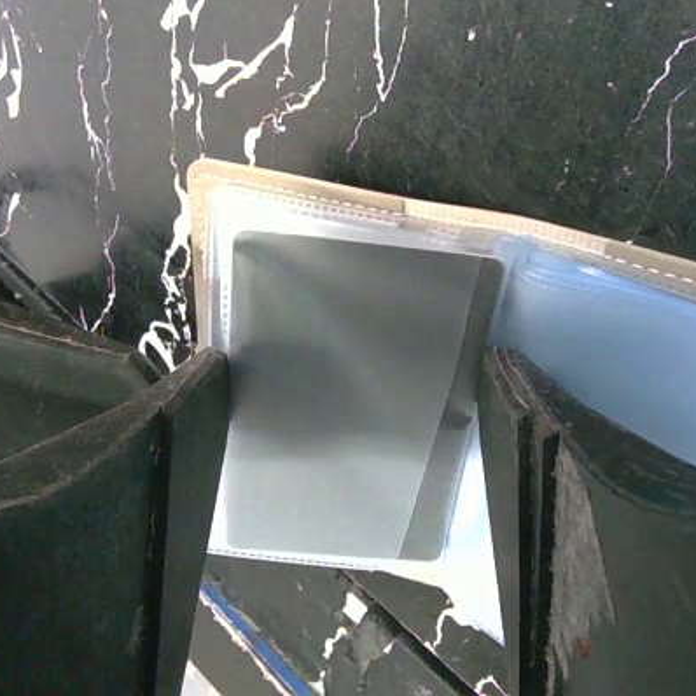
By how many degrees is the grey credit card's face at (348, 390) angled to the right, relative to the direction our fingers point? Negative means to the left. -4
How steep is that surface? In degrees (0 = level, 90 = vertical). 35 degrees
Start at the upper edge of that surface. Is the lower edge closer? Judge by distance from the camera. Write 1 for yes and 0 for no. 0
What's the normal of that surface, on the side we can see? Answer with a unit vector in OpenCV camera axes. x=-0.11, y=0.51, z=-0.85
